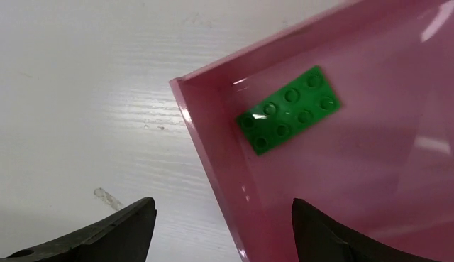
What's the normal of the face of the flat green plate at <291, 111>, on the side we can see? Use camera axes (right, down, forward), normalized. x=-0.16, y=0.11, z=-0.98
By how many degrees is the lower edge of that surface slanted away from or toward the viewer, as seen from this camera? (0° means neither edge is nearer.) 3° away
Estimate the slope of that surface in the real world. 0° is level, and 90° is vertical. 3°
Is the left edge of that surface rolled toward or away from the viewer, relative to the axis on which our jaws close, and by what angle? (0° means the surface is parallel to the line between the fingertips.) 8° away
